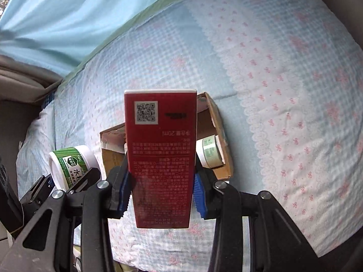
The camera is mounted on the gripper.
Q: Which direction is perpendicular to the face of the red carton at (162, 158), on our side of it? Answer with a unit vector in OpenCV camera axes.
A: [0.10, 0.29, -0.95]
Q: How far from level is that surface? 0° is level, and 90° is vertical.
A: 34°
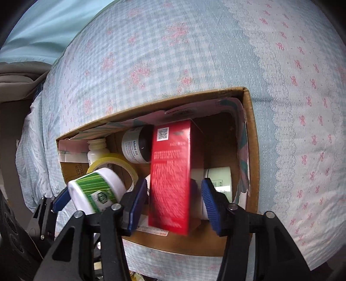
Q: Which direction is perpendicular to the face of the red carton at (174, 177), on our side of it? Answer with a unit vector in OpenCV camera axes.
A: [-0.39, -0.21, -0.90]
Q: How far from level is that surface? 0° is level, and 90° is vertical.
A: 19°
